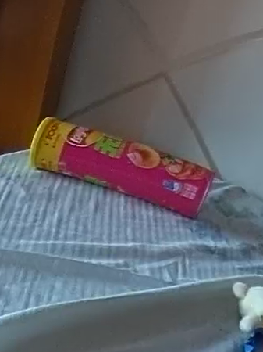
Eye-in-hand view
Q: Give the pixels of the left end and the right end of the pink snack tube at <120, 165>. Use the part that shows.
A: <31, 141> and <206, 196>
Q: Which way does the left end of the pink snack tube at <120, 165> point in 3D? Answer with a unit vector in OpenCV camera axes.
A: x=-0.94, y=-0.33, z=0.08
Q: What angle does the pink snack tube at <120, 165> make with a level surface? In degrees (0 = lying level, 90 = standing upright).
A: 0°
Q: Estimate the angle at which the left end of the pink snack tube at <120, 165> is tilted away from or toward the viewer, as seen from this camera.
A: 6° away
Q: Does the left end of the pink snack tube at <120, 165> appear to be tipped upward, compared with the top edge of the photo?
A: Yep
